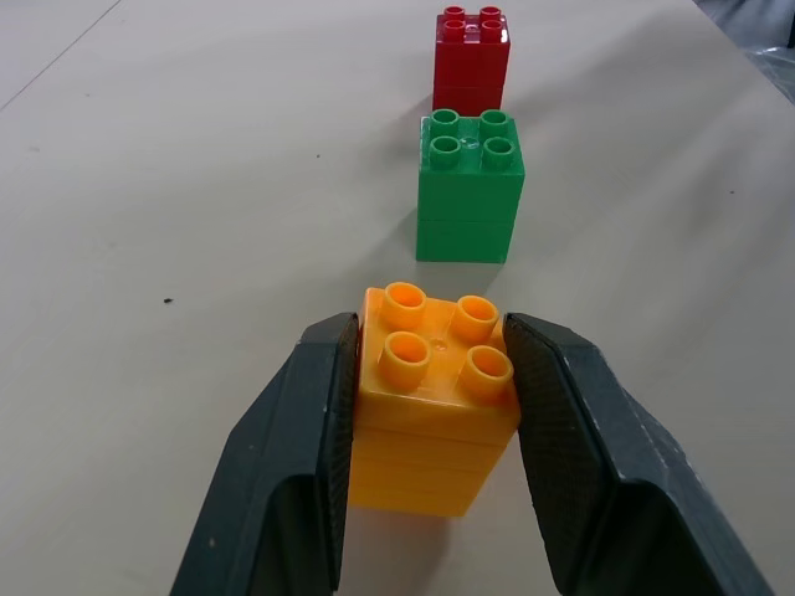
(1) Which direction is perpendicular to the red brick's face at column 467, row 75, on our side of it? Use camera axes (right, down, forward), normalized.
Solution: x=-0.07, y=0.75, z=-0.66
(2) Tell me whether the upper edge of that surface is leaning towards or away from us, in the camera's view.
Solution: towards us
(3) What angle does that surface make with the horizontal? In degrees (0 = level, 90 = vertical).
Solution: 89 degrees
